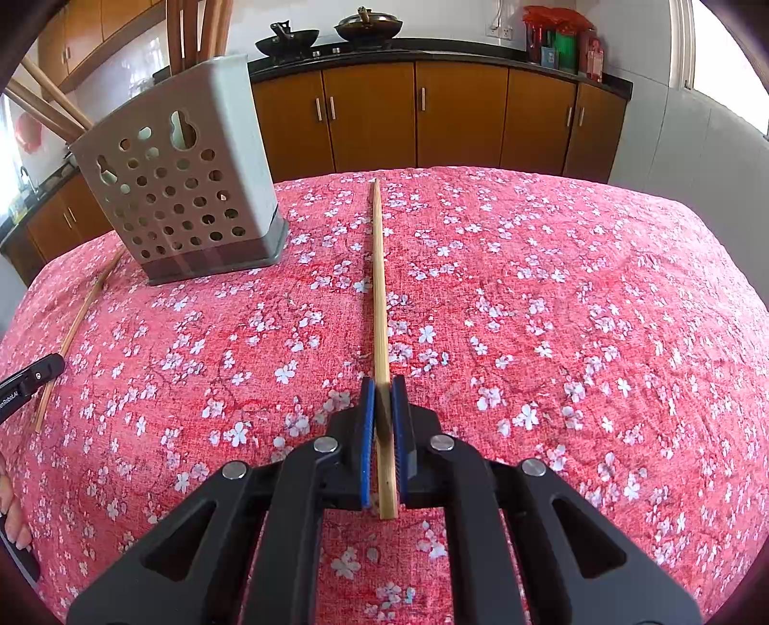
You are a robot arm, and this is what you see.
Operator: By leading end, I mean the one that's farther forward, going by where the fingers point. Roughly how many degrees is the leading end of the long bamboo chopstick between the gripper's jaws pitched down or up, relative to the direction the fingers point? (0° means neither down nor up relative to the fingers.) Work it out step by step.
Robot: Ends: upper column 375, row 179; lower column 388, row 519
Axis, lower to upper (right, down, forward): x=-0.04, y=-0.77, z=0.63
Fingers: x=0.00, y=-0.25, z=0.97
Result: up by 36°
